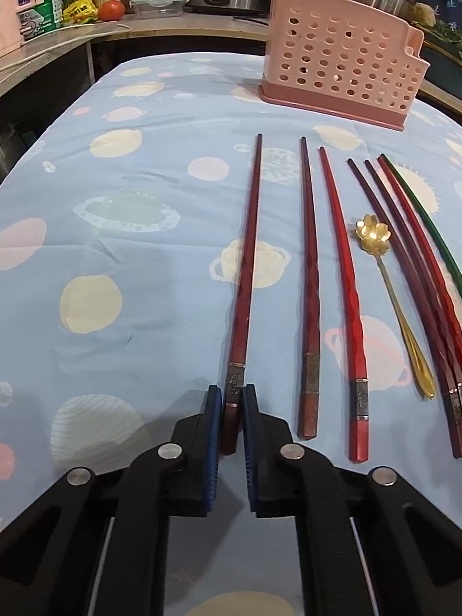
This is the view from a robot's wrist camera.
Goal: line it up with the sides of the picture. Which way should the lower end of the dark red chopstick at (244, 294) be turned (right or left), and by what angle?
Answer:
turn it right by 6°
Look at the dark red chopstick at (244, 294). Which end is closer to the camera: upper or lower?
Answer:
lower
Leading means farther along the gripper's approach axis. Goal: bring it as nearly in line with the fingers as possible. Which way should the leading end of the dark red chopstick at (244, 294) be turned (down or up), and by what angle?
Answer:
turn it down by 48°
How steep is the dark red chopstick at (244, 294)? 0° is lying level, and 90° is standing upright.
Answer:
0°
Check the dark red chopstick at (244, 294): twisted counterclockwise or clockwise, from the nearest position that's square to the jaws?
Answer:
clockwise
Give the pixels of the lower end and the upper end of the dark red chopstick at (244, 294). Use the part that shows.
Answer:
(226, 454) and (260, 134)
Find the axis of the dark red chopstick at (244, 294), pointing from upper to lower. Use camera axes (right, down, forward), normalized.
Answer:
x=-0.11, y=0.87, z=-0.47
